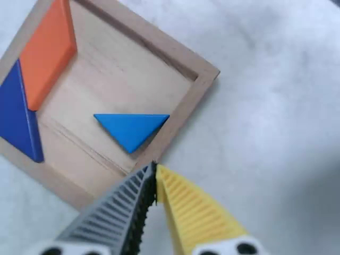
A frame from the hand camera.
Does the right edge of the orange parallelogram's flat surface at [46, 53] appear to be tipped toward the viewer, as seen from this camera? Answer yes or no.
Yes.
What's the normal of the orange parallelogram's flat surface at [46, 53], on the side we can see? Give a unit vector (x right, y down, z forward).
(-0.07, 0.01, -1.00)
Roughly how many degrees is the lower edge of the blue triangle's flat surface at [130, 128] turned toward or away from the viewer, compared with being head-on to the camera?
0°.
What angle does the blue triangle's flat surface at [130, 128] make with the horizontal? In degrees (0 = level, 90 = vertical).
1°.
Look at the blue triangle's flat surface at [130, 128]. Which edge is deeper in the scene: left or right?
Left.
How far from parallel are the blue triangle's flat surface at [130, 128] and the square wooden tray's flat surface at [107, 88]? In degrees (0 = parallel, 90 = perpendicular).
1°.
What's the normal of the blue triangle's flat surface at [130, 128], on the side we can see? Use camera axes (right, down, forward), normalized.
(-0.08, 0.00, -1.00)
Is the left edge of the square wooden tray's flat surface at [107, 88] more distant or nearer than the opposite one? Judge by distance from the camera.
More distant.
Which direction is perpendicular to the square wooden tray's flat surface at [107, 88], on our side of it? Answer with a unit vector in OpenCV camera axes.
(-0.08, 0.01, -1.00)
